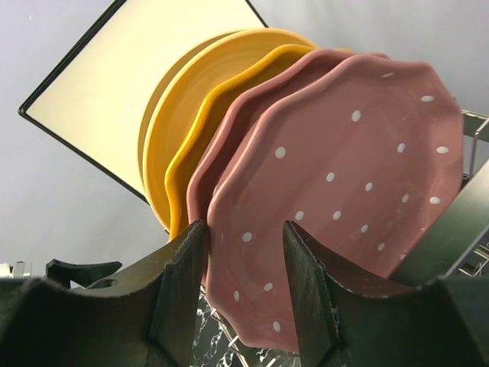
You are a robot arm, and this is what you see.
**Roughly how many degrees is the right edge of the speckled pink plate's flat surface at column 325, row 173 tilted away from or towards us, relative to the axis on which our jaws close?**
away by 24 deg

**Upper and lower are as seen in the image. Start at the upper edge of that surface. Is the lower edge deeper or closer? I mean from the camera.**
deeper

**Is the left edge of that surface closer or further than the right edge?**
closer

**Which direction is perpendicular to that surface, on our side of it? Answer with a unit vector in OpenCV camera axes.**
(0.40, 0.36, -0.84)

